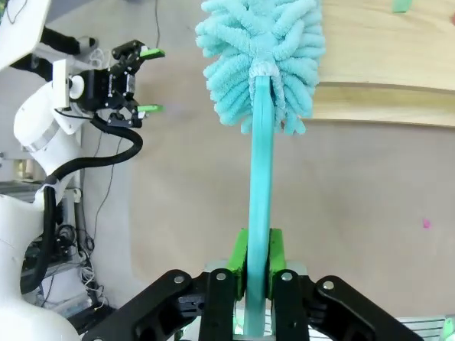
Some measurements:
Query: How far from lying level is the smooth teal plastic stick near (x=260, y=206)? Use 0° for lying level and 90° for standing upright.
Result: 6 degrees.
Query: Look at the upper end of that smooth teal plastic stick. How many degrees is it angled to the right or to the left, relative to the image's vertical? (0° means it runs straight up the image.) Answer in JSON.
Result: {"direction": "right", "degrees": 3}
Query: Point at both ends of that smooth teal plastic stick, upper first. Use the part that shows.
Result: (x=265, y=76) and (x=253, y=336)
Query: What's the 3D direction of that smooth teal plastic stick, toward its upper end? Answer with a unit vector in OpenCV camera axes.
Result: (0.05, -1.00, 0.06)
